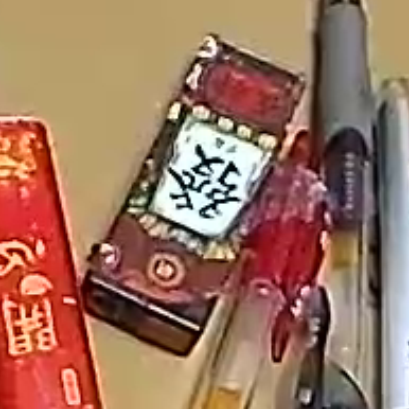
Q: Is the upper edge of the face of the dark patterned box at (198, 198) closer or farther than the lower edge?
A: Farther.
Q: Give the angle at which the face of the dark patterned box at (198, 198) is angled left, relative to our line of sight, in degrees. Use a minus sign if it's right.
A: -17
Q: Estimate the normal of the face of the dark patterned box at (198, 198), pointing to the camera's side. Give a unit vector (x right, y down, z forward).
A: [0.26, -0.52, -0.82]
